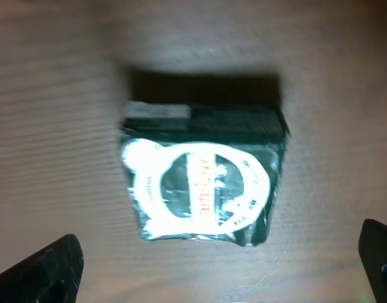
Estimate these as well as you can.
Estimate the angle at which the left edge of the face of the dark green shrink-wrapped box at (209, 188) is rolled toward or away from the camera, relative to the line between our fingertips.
2° away

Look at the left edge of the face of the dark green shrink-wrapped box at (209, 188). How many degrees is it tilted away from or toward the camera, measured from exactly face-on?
3° away

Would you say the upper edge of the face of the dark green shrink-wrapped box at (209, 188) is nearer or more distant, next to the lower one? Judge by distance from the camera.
Nearer

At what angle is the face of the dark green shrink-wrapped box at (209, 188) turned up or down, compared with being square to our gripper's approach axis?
6° down

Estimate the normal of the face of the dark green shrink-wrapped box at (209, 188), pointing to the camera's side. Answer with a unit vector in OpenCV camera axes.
x=-0.10, y=0.51, z=-0.86

